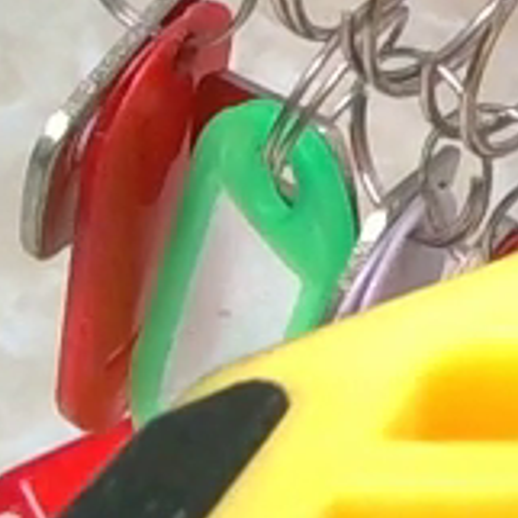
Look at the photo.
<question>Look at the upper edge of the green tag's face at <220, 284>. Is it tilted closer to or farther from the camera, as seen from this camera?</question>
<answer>closer to the camera</answer>
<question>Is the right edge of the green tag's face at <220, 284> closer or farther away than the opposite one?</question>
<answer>closer</answer>
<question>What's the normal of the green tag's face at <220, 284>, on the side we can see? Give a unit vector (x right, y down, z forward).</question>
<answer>(-0.68, 0.41, -0.60)</answer>
